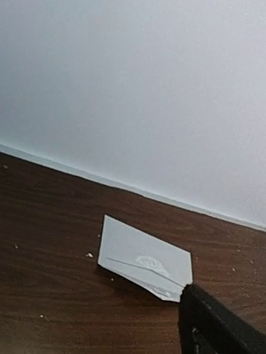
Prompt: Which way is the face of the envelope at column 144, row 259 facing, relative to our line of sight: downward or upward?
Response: up

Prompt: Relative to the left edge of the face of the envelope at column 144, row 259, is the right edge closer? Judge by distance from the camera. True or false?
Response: false

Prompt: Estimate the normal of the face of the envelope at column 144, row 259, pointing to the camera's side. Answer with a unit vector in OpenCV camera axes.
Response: x=0.56, y=-0.63, z=-0.53

